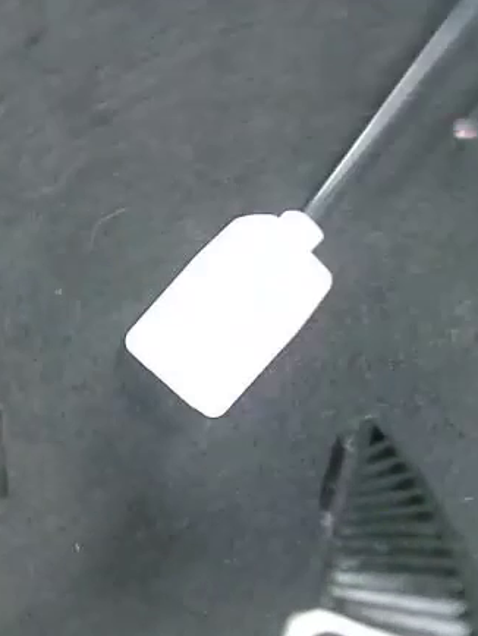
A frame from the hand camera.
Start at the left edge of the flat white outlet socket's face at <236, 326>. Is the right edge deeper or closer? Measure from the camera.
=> Deeper
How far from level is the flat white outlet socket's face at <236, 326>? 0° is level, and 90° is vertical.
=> 3 degrees
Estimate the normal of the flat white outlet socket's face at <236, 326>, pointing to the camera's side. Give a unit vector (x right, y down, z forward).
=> [0.37, 0.13, -0.92]
